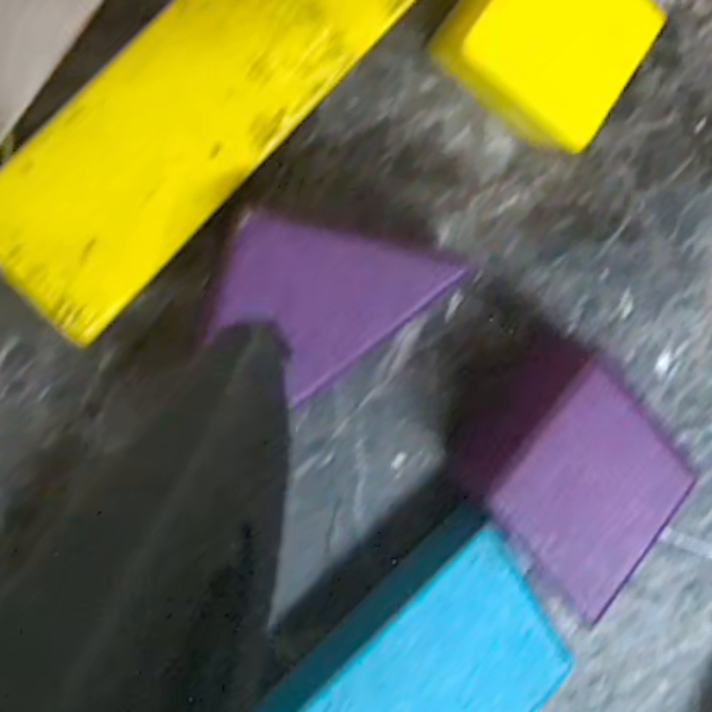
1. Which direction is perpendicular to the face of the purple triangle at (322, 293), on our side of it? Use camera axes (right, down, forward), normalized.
[0.18, 0.21, -0.96]
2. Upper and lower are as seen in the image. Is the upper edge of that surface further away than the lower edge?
No.
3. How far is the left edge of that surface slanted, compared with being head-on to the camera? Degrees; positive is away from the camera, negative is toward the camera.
-9
